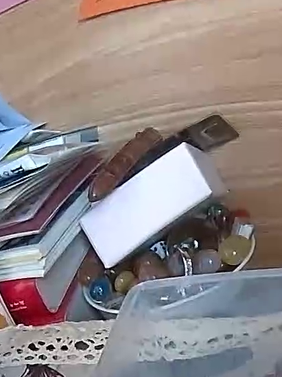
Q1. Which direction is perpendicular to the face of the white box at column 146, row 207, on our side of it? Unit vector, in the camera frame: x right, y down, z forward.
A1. (-0.25, 0.10, -0.96)

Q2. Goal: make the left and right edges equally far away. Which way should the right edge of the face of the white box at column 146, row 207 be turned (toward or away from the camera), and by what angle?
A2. turn it away from the camera by 14°

